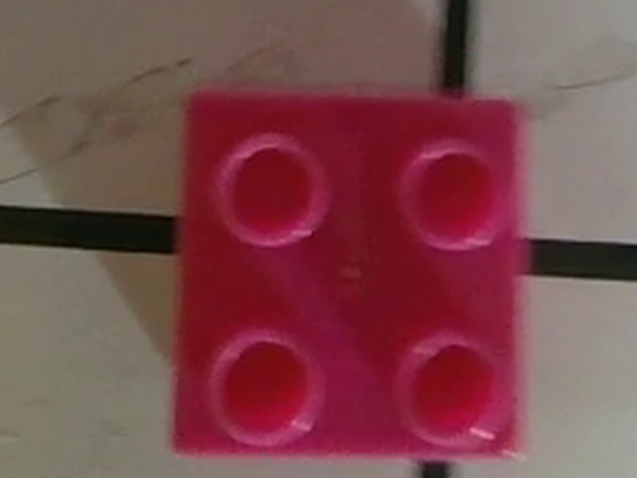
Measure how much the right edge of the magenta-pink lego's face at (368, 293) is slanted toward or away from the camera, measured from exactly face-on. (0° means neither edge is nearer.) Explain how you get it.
Normal (right, down, forward): (0.04, 0.17, -0.98)
Result: 5° away
